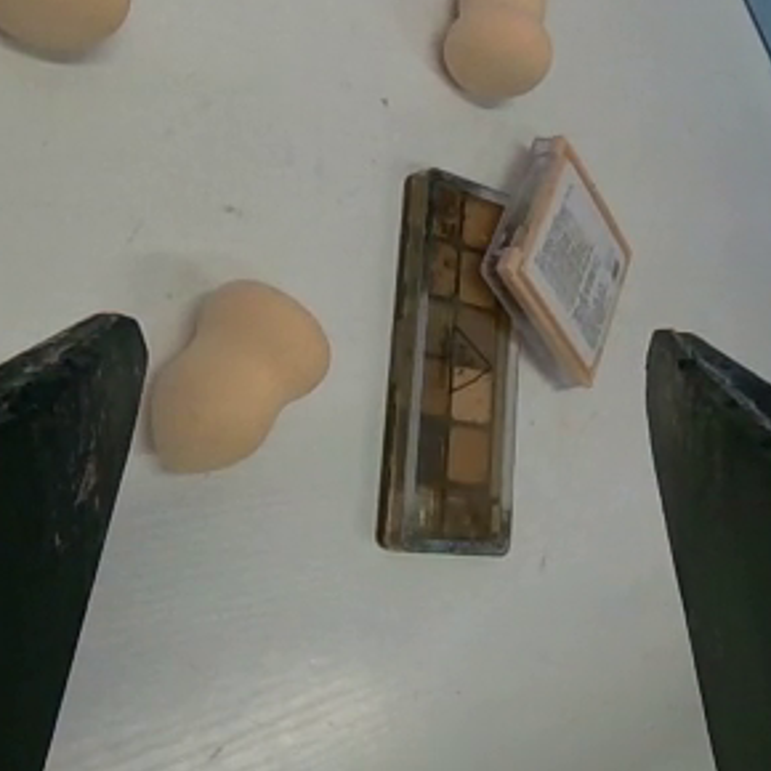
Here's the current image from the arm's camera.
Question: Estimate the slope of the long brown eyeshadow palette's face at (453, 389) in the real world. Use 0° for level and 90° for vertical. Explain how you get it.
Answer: Normal (right, down, forward): [0.64, -0.03, -0.77]
Up: [0.65, -0.05, -0.76]
Result: 1 deg

